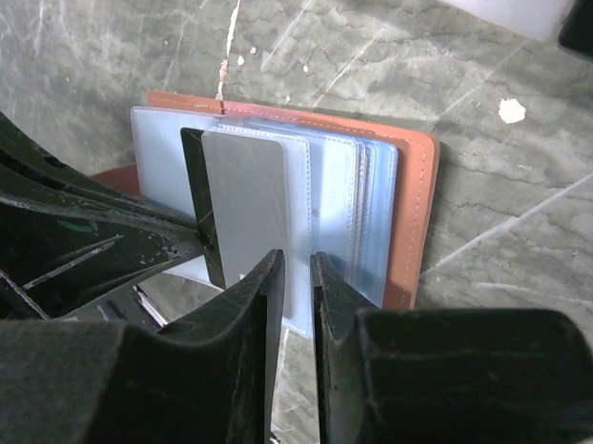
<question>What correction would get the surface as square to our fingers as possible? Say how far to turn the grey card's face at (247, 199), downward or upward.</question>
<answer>Turn it downward by 24°.</answer>
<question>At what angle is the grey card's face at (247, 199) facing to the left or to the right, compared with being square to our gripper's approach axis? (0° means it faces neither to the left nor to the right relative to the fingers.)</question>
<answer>To the left by 29°.</answer>
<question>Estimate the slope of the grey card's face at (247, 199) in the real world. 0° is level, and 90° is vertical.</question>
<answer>10°.</answer>
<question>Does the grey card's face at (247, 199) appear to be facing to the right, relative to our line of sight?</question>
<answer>Nope.</answer>
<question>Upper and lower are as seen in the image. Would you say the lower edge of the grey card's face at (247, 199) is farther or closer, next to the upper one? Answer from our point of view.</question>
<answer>Farther.</answer>
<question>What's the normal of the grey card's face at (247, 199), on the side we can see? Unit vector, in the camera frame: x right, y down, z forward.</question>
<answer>(-0.49, 0.41, -0.77)</answer>
